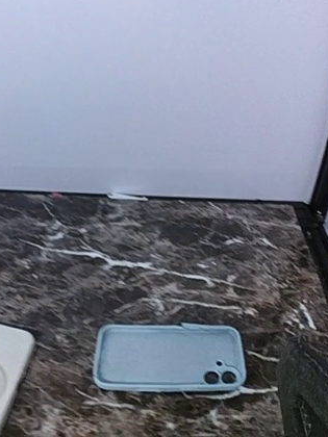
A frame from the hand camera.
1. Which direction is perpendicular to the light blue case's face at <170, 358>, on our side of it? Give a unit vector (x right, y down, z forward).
[0.03, -0.77, -0.63]
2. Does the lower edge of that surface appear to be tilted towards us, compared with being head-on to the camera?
Yes
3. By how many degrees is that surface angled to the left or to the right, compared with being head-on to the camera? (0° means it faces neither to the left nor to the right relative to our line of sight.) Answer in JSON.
{"direction": "right", "degrees": 4}
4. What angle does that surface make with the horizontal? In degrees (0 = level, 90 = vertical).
0 degrees
